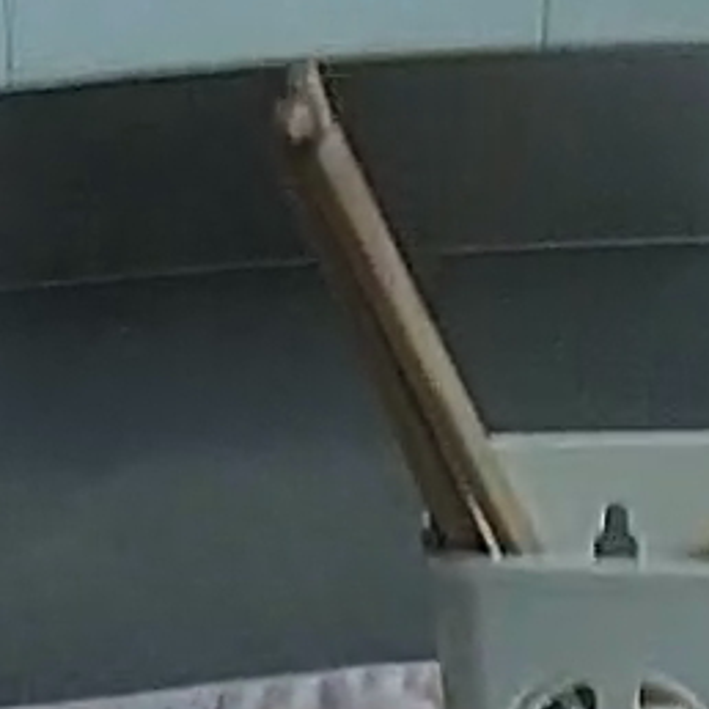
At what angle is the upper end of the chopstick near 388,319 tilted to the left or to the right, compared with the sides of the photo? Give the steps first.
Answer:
Ends: upper 280,72; lower 502,565
Result: 24 degrees to the left
